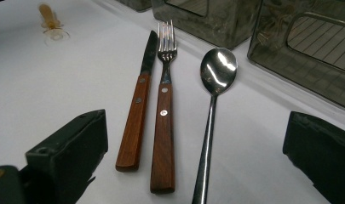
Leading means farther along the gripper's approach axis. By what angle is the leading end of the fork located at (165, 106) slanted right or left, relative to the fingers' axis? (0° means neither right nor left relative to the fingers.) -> Left by 1 deg
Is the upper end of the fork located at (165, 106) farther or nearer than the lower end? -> Farther
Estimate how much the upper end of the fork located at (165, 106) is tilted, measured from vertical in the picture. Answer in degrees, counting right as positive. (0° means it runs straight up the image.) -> 2
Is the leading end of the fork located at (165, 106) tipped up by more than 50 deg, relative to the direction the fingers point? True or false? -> False
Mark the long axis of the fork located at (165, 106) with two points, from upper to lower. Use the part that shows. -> (167, 20) and (162, 193)
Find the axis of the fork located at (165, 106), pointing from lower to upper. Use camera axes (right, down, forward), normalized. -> [-0.01, -0.73, 0.68]
